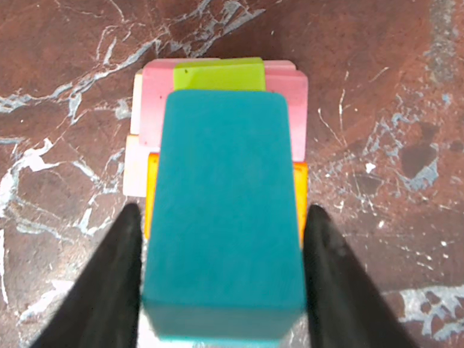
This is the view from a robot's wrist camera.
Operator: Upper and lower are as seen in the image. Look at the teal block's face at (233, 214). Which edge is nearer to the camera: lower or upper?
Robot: lower
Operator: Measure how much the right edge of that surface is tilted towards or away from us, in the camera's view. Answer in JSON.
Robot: {"direction": "away", "degrees": 3}
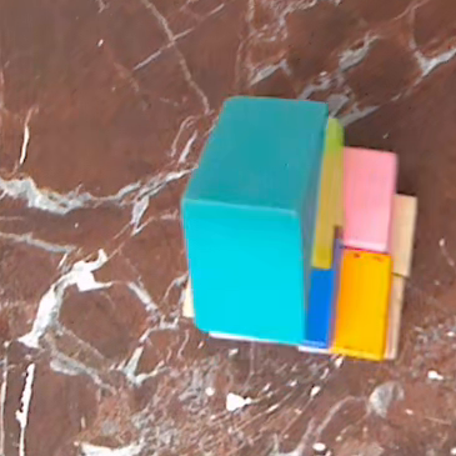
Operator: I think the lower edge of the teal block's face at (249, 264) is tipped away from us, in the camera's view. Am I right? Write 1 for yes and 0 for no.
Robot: 1
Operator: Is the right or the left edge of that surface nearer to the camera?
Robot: right
